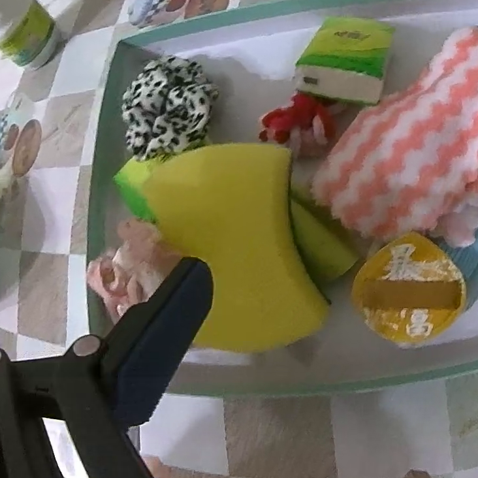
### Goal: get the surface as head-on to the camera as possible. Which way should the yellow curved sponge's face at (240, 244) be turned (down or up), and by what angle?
turn it up by 10 degrees

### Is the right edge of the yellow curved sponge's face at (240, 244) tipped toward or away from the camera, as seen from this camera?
toward the camera

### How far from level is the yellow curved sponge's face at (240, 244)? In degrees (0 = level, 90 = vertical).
19 degrees

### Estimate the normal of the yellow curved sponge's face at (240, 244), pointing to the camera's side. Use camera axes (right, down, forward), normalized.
[-0.35, 0.15, -0.93]

